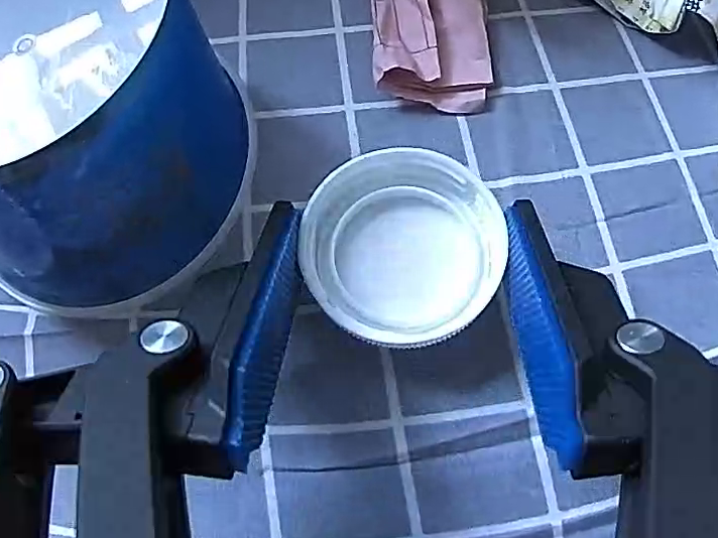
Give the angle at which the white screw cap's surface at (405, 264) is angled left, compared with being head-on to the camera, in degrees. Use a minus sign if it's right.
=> 3
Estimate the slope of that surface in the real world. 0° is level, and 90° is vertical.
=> 6°
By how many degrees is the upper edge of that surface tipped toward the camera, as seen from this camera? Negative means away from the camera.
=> -16
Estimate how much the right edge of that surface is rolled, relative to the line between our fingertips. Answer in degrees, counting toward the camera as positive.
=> 4
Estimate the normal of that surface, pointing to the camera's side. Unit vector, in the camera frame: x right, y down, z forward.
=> [-0.11, -0.27, -0.96]
